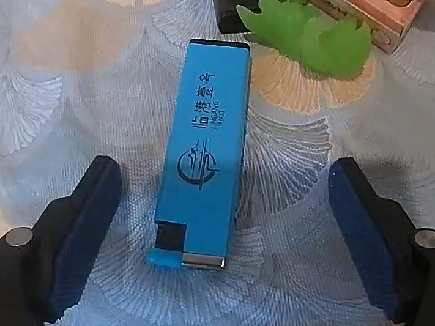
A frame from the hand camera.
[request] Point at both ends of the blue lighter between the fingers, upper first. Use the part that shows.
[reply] [223, 40] and [185, 270]
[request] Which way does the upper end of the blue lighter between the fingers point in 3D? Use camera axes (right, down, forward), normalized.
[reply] (0.14, -0.93, 0.33)
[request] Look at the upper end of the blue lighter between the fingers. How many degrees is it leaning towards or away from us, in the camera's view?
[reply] away by 22°
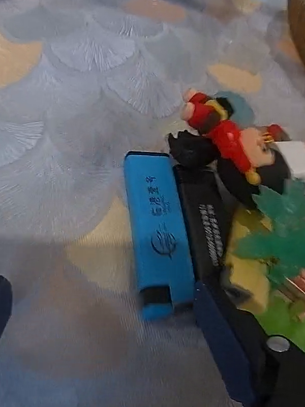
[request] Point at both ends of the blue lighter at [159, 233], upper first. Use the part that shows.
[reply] [144, 149] and [170, 318]
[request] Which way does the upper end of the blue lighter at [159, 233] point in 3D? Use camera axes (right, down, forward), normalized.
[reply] (-0.14, -0.88, 0.45)
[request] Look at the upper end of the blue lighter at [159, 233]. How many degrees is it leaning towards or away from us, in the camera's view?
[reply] away by 23°
